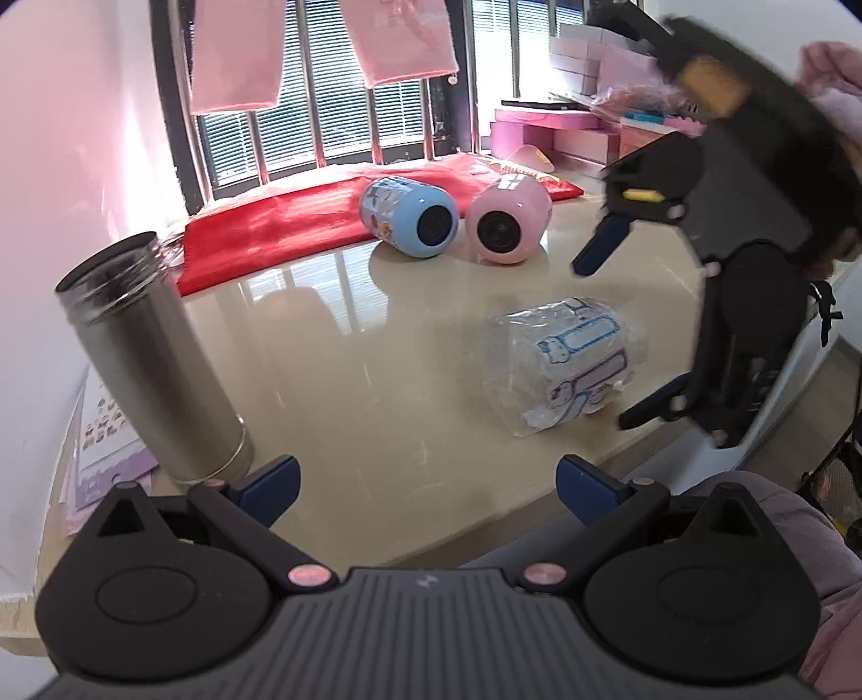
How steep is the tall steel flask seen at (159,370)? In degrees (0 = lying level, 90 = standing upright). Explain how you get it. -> Ends: upper (102,250); lower (232,483)
Axis, lower to upper (right, down, forward): [-0.10, -0.79, -0.60]
Up: [-0.07, -0.79, -0.61]
Result: 88°
